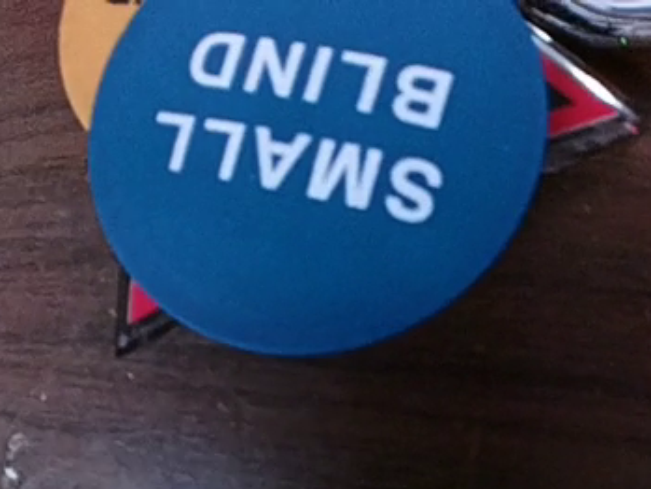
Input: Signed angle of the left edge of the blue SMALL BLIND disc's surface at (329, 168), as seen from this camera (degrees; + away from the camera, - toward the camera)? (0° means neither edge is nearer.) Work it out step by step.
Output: Normal (right, down, forward): (-0.21, -0.08, -0.98)
Result: 12
